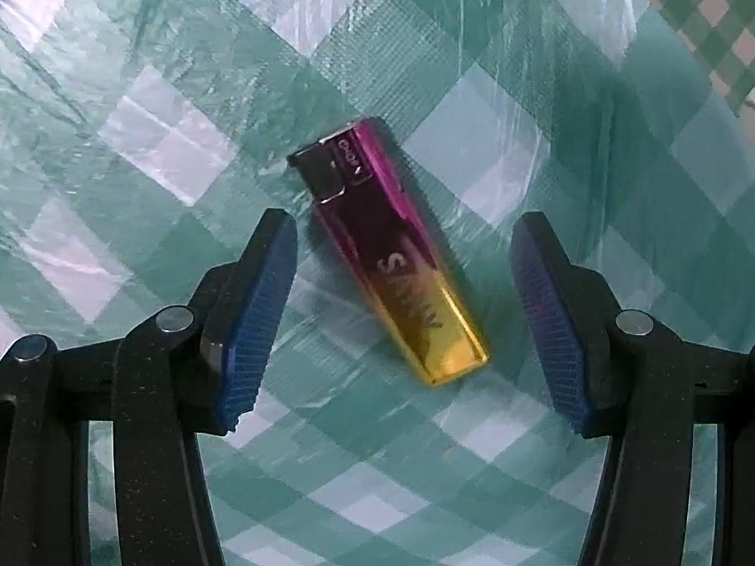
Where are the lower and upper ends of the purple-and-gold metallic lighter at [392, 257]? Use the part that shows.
[459, 378] and [329, 134]
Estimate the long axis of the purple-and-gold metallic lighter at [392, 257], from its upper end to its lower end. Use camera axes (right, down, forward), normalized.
[0.44, 0.82, 0.37]
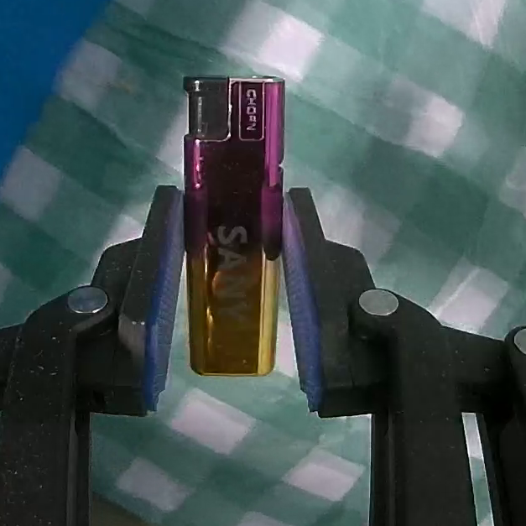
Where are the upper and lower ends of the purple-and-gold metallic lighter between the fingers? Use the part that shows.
[232, 76] and [231, 377]
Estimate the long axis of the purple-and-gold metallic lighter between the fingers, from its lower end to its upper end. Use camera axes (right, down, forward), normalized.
[0.01, -0.94, -0.33]
